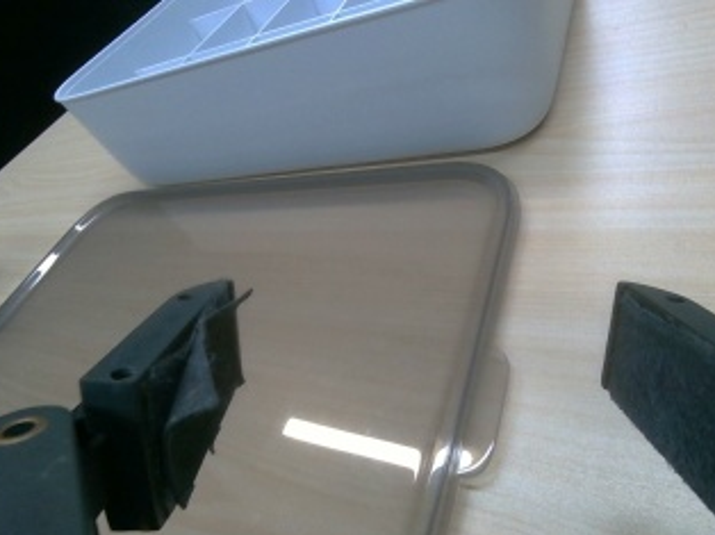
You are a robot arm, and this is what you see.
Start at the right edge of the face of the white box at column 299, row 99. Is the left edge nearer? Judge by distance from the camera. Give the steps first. Normal (right, down, forward): (-0.28, 0.84, -0.46)
Result: no
